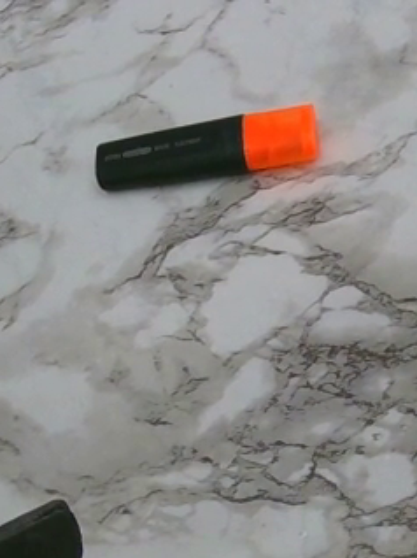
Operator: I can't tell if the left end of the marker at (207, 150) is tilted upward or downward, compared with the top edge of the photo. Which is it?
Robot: Downward
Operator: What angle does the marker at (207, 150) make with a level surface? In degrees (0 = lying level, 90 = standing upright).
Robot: 3°
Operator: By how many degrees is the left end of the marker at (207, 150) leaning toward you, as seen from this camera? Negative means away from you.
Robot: -16
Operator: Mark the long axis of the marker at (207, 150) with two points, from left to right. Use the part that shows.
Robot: (95, 170) and (317, 131)
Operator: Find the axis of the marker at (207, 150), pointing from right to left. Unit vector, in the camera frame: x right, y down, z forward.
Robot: x=-0.95, y=0.15, z=0.29
